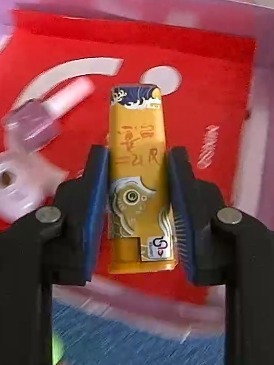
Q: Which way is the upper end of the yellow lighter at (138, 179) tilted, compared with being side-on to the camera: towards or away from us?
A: away
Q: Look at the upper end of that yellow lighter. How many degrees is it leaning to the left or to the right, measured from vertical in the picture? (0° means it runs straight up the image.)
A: left by 5°
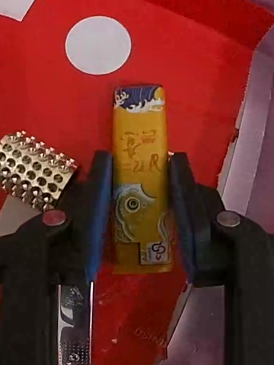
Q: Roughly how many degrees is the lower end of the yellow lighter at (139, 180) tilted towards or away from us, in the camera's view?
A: towards by 7°
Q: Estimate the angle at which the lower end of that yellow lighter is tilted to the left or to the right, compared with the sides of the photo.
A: right by 2°
